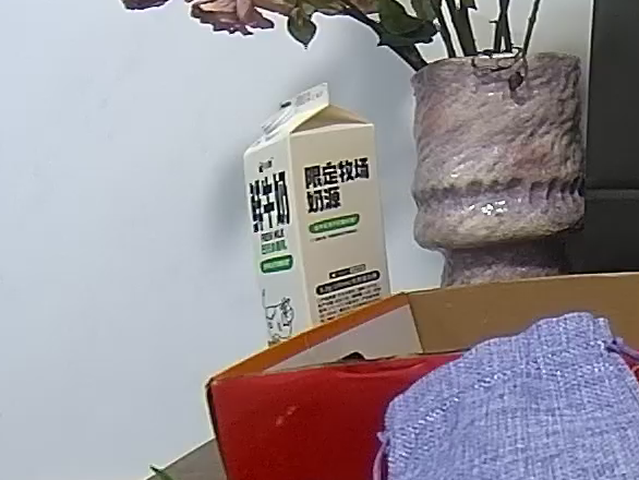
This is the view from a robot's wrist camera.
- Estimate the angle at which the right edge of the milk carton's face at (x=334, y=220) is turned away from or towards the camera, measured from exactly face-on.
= away by 30°
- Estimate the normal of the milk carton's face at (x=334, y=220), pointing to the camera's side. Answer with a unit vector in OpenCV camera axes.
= [0.48, -0.07, -0.87]
